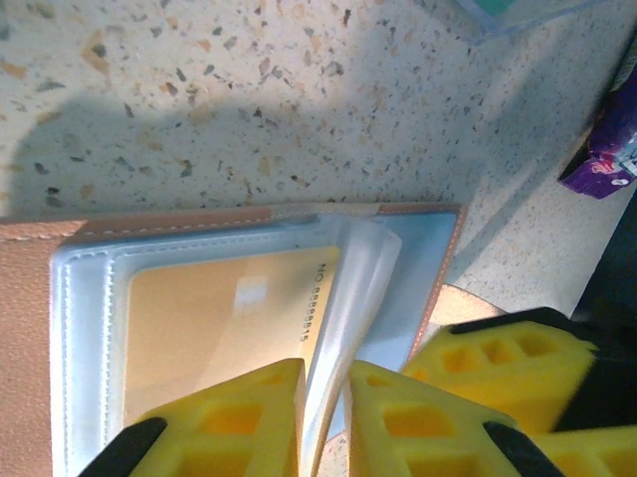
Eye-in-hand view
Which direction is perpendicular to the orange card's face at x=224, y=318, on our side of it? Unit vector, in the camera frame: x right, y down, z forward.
[0.67, 0.37, -0.64]
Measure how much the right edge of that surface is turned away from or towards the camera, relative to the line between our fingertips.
43° away from the camera
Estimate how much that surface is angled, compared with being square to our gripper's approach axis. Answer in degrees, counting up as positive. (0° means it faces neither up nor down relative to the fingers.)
-4
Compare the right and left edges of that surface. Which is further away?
the right edge
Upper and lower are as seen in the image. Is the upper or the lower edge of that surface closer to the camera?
the upper edge
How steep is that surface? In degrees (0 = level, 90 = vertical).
1°
